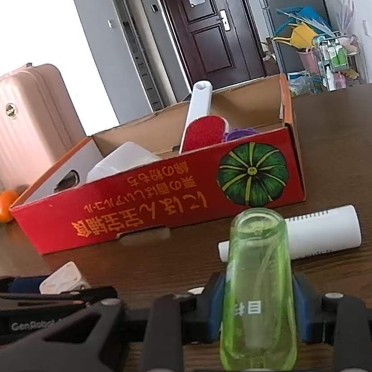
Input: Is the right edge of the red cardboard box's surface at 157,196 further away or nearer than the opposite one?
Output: nearer
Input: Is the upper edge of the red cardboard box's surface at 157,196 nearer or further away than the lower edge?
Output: nearer
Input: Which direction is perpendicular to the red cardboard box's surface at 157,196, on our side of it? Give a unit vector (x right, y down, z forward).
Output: (-0.20, 0.54, -0.82)
